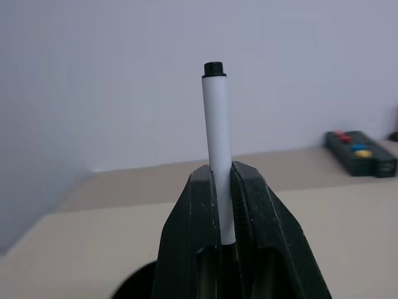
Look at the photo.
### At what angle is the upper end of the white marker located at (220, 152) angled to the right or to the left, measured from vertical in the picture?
left by 5 degrees

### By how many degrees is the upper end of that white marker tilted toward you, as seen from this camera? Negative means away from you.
6

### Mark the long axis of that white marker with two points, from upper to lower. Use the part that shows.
(212, 62) and (228, 244)

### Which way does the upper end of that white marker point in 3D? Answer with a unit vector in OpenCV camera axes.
[-0.09, -0.99, -0.07]

